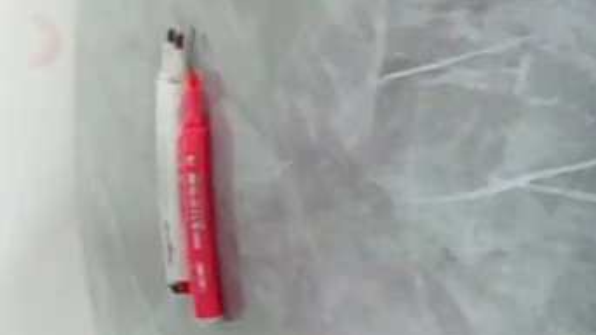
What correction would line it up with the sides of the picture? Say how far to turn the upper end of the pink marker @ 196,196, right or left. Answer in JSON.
{"turn": "right", "degrees": 4}

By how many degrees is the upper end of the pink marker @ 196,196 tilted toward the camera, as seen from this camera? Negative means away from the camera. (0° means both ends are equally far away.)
5

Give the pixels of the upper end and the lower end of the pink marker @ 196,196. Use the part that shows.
194,72 and 209,320

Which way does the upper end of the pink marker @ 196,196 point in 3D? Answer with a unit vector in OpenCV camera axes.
[-0.05, -1.00, -0.06]

